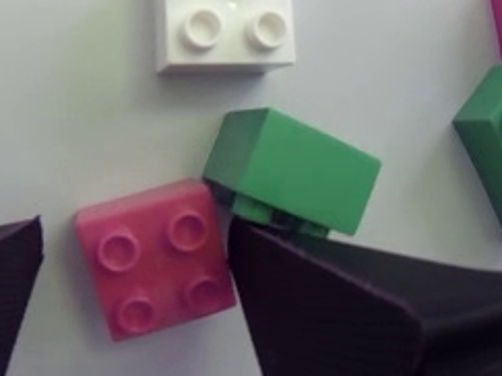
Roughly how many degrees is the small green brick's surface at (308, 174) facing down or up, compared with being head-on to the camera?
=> 5° down
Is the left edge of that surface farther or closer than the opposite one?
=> Closer
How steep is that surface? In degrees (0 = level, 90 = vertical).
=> 2°
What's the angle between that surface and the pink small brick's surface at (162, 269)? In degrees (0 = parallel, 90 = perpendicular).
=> 2°
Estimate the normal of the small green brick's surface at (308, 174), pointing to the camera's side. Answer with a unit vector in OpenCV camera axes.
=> (0.31, 0.11, -0.94)
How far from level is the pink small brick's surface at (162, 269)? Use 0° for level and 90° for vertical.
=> 4°
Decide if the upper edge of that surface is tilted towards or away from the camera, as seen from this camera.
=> Towards
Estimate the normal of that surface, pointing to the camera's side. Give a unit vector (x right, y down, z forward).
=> (0.30, 0.08, -0.95)
